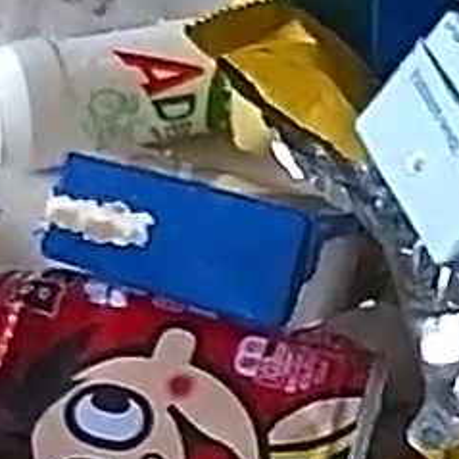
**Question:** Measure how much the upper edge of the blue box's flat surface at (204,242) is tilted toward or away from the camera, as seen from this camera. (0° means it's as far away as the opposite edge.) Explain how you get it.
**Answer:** Normal (right, down, forward): [-0.26, -0.03, -0.96]
Result: Away by 1°.

